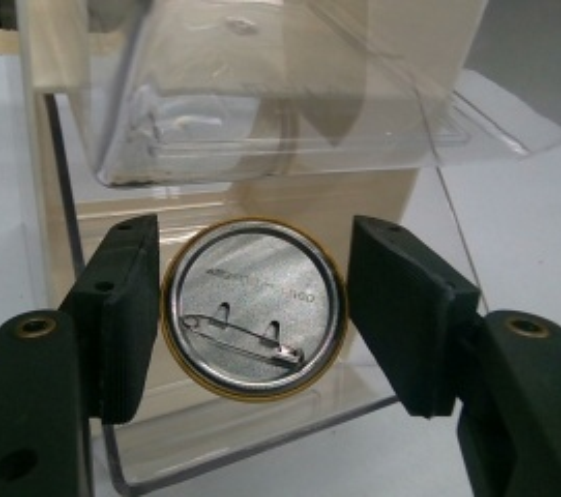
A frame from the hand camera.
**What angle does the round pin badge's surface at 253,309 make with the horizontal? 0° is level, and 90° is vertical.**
29 degrees.

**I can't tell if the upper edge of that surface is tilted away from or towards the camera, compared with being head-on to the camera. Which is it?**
Away.

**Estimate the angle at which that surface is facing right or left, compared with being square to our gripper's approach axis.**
Right by 5 degrees.

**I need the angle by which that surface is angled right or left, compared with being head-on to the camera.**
Right by 8 degrees.

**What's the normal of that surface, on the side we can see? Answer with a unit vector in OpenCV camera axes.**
x=0.19, y=-0.28, z=-0.94

